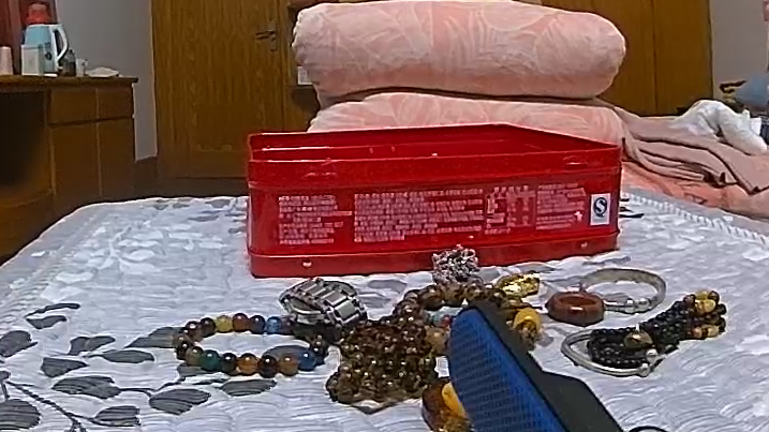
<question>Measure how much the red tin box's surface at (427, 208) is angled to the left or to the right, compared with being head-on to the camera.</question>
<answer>right by 16 deg</answer>
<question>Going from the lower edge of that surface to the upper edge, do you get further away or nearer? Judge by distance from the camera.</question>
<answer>nearer</answer>
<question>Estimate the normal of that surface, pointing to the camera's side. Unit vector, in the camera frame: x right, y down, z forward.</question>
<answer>[0.20, 0.18, -0.96]</answer>
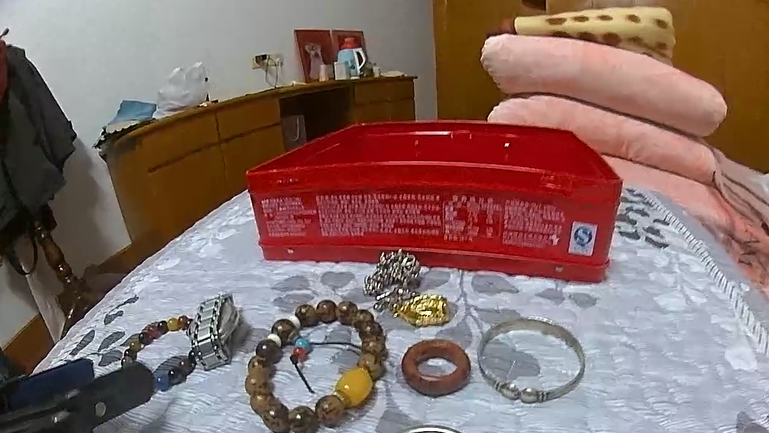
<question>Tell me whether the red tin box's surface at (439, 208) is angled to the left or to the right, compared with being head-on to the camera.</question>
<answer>left</answer>
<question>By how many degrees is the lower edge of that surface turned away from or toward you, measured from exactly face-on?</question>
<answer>away by 19 deg</answer>
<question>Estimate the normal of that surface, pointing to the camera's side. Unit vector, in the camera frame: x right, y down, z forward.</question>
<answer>[-0.30, 0.34, -0.89]</answer>
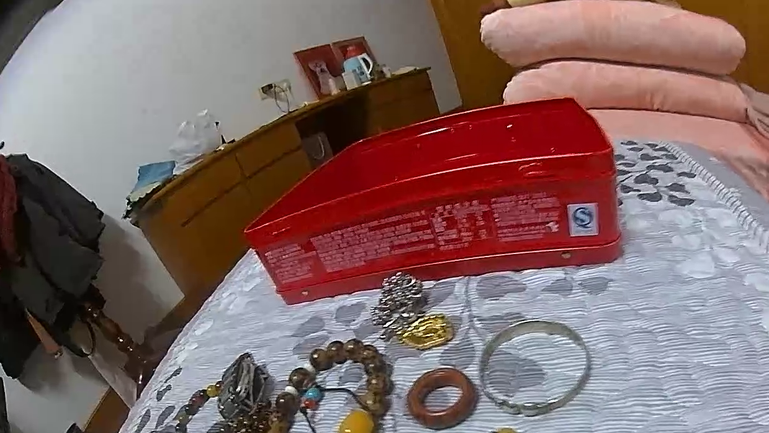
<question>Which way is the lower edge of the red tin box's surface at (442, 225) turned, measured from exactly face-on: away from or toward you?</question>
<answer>away</answer>
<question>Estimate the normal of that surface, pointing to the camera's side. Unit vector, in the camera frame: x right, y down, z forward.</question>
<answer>[-0.31, 0.43, -0.85]</answer>
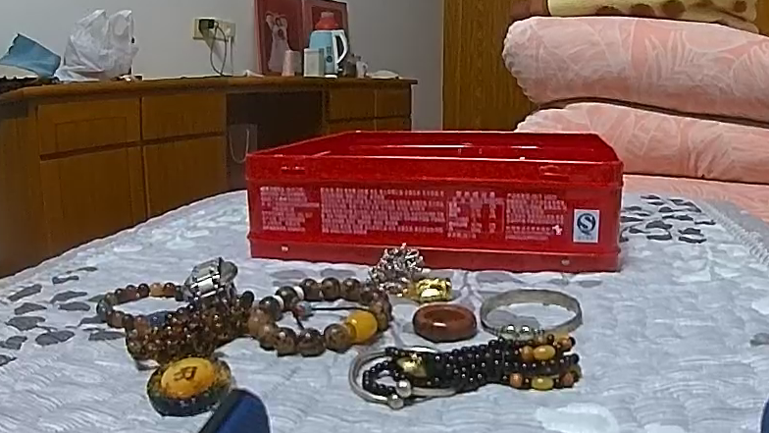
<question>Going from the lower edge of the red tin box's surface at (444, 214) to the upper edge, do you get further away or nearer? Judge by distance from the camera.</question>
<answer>nearer</answer>
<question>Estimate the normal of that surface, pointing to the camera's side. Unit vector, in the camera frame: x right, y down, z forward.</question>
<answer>[-0.27, 0.19, -0.94]</answer>
